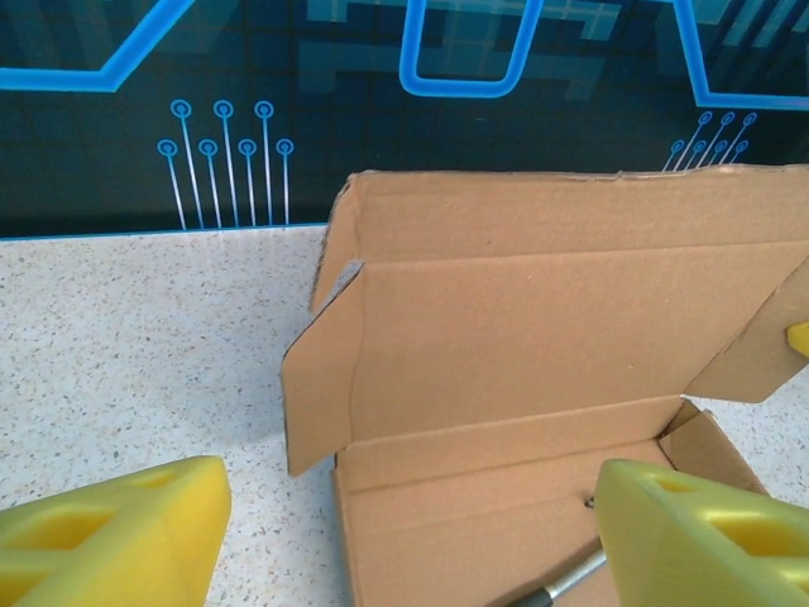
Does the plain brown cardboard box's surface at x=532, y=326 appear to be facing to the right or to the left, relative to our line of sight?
Right
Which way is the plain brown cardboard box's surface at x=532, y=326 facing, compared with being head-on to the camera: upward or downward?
Down
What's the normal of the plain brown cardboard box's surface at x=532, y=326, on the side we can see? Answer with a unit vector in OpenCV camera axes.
[0.23, 0.70, -0.67]
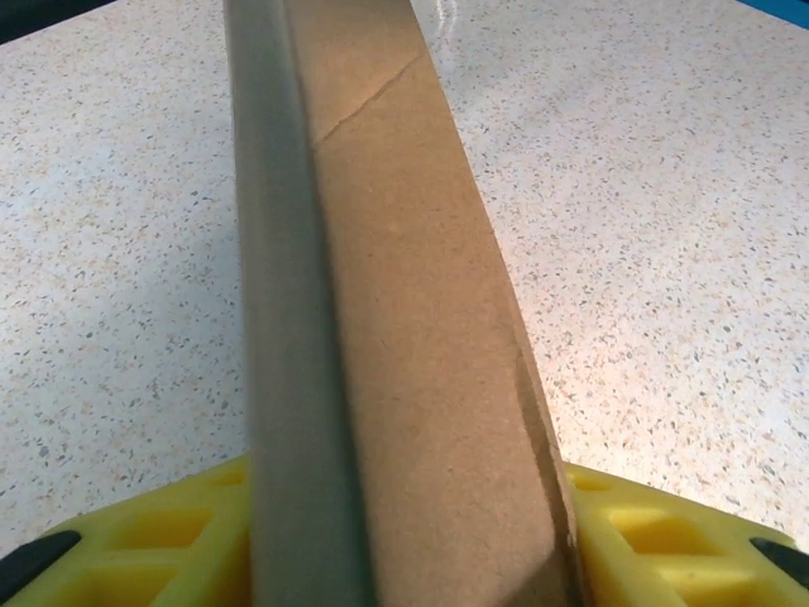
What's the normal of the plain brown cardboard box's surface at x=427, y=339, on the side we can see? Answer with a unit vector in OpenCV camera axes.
[0.28, -0.43, -0.86]
